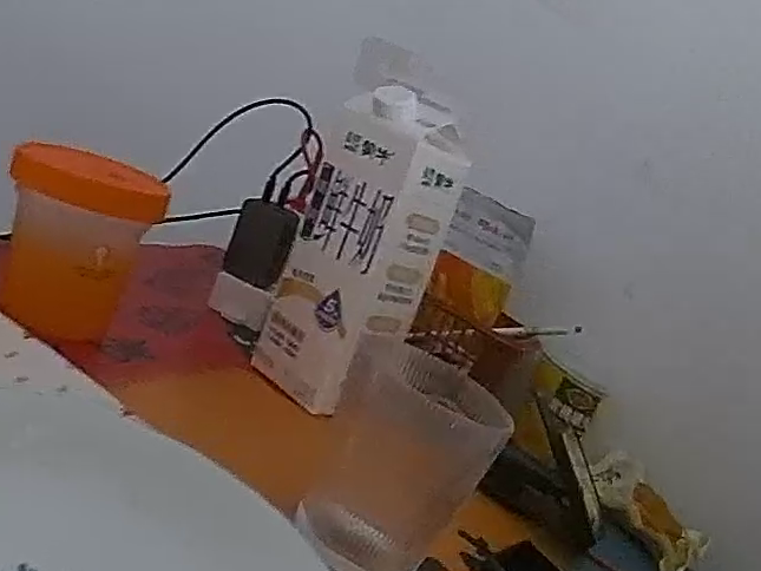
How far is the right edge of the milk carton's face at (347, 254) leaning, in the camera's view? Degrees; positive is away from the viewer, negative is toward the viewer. -37
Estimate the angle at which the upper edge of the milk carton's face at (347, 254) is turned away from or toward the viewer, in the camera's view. 8 deg away from the viewer
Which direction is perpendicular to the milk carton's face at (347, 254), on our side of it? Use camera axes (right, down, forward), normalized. [-0.56, -0.10, -0.82]
